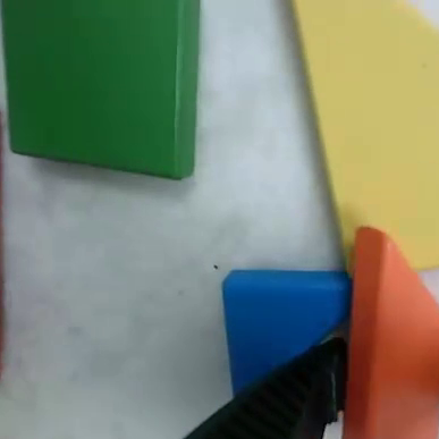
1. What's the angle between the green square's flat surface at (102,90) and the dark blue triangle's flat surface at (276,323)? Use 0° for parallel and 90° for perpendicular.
5°
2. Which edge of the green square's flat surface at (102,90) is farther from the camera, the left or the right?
Left
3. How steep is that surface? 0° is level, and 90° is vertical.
5°
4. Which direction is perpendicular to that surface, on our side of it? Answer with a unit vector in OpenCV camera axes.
(-0.36, 0.20, -0.91)
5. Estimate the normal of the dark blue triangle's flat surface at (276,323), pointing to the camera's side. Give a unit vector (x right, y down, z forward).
(-0.33, 0.28, -0.90)
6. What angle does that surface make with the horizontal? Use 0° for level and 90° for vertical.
1°
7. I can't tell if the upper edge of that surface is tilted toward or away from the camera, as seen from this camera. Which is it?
Toward
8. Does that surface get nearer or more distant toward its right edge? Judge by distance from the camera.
Nearer
